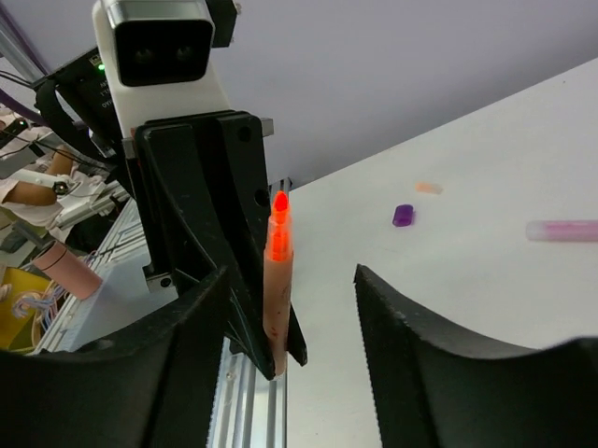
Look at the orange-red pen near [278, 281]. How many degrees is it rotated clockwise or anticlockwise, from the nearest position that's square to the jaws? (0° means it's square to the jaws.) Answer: Clockwise by 4°.
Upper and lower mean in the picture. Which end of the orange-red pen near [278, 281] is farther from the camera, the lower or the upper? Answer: The lower end.
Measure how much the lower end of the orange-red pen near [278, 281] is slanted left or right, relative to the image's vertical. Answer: Left by 2°.
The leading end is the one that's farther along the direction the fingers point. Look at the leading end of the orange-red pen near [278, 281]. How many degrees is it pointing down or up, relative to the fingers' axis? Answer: Up by 73°.
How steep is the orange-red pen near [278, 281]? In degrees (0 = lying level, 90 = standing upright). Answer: 59°.
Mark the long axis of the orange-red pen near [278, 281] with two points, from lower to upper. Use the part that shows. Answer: [274, 376] and [282, 191]
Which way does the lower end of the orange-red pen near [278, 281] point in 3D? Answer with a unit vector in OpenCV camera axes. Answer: x=-0.06, y=0.84, z=0.54
